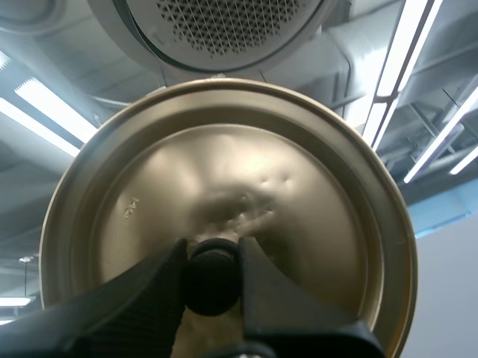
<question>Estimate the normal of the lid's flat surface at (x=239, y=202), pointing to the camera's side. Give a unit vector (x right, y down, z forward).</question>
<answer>x=-0.09, y=-0.01, z=-1.00</answer>
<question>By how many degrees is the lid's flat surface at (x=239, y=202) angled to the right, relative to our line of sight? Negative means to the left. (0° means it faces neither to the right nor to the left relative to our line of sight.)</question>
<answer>-5</answer>
